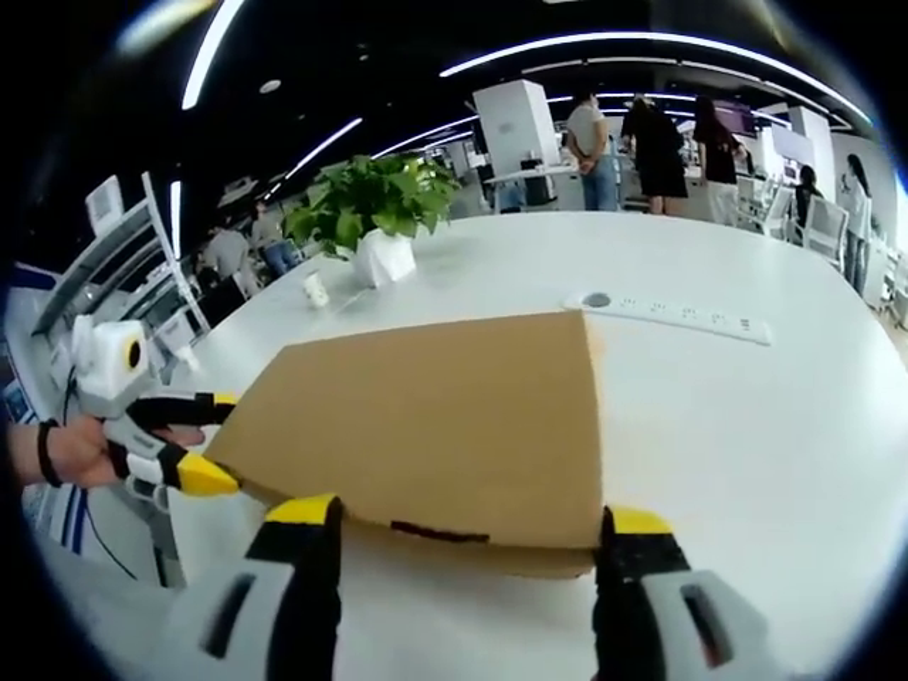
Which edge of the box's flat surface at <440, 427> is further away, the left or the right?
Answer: left
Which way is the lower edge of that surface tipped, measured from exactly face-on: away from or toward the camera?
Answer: toward
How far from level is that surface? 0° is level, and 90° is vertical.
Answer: 1 deg
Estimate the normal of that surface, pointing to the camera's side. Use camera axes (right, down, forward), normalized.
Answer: x=-0.28, y=-0.80, z=-0.53
